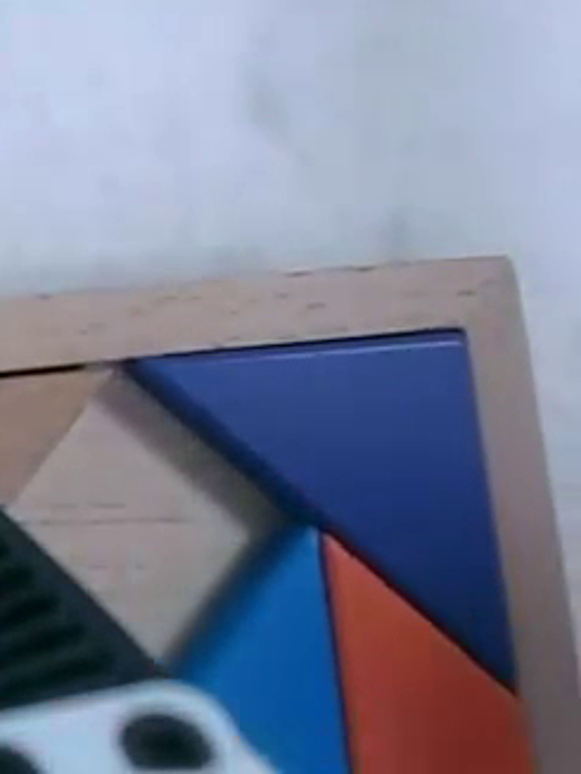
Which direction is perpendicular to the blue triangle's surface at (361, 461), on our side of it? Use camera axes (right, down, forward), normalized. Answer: x=0.48, y=-0.01, z=-0.88
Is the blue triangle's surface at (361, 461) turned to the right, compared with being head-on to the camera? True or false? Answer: true
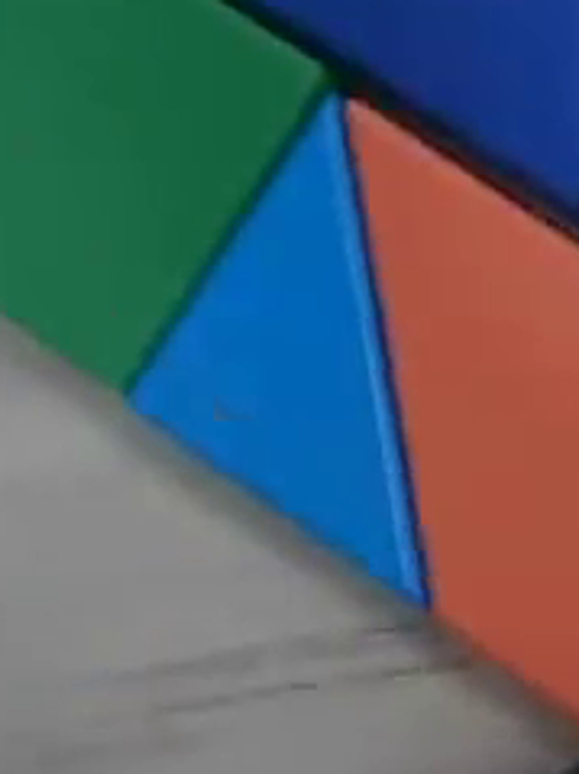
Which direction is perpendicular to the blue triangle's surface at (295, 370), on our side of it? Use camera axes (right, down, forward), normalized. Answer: x=-0.45, y=-0.05, z=-0.89
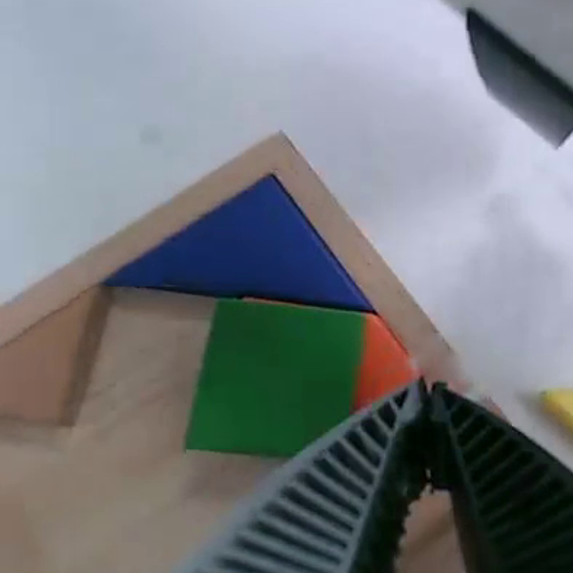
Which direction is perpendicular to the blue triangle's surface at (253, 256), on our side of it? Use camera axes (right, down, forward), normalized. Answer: x=-0.22, y=-0.31, z=-0.92
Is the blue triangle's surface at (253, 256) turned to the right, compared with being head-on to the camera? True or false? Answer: false
